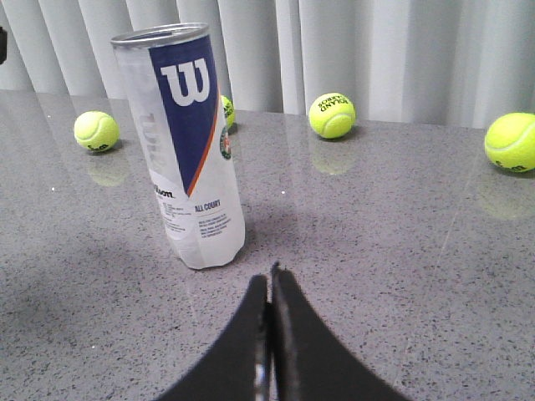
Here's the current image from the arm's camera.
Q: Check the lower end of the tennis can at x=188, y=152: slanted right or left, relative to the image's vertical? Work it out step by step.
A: Ends: lower x=214, y=267; upper x=158, y=26
Result: Right
